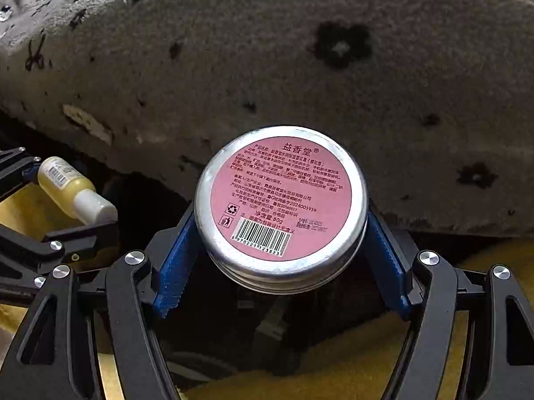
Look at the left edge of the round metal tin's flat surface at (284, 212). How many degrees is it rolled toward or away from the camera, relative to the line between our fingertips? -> away from the camera by 6°
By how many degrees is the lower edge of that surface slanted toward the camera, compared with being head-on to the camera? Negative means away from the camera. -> 23
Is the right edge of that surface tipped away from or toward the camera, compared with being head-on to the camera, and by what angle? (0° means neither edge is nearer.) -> toward the camera by 5°
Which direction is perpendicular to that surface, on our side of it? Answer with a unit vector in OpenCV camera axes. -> [-0.13, -0.43, -0.89]
